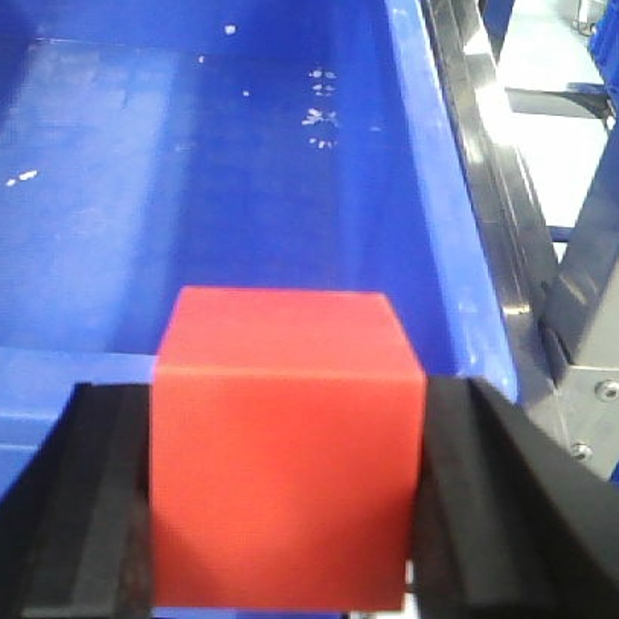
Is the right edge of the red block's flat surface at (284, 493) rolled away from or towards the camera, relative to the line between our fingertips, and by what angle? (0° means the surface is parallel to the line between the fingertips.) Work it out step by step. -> Normal (right, down, forward): x=0.09, y=0.46, z=-0.88
Line between the fingertips: x=1.00, y=0.02, z=0.06
Result: 3 degrees away.
